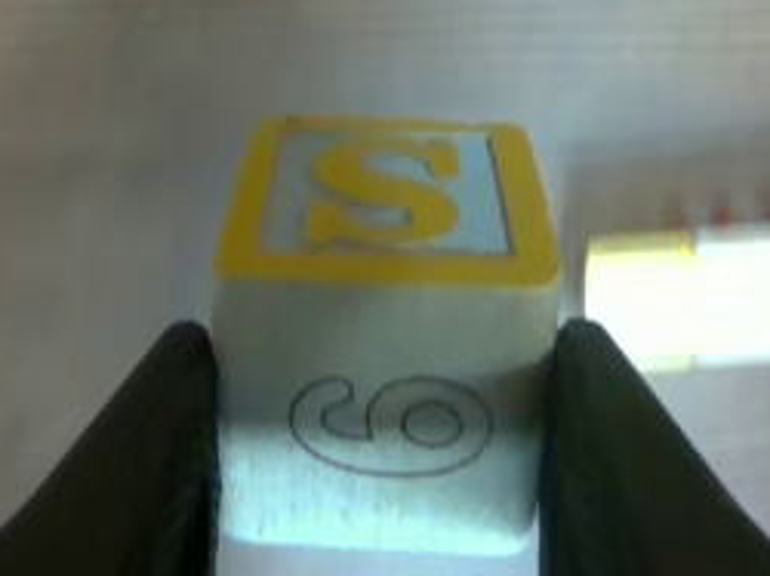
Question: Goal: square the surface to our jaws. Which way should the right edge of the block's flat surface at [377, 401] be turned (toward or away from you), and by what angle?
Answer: Turn it 1 deg away from me

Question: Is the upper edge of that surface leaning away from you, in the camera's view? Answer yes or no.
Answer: No

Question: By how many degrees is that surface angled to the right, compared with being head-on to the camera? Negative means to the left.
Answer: 0

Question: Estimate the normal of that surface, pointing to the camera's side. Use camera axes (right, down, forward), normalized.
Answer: x=0.00, y=0.46, z=-0.89

